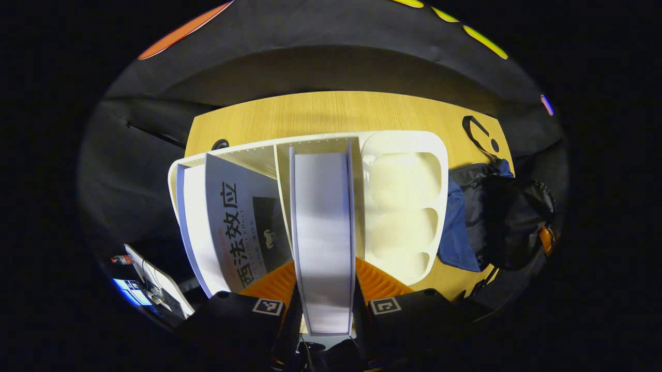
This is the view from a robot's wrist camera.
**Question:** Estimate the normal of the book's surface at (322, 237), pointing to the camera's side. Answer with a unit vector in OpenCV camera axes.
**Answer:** x=0.01, y=-0.10, z=-1.00

